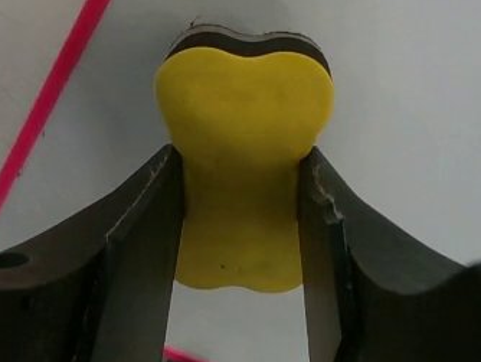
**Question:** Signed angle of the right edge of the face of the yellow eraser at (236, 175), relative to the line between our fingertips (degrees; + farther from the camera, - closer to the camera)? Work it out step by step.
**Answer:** Normal (right, down, forward): [-0.03, 0.57, -0.82]
Line between the fingertips: [1.00, 0.01, -0.04]
Result: 1

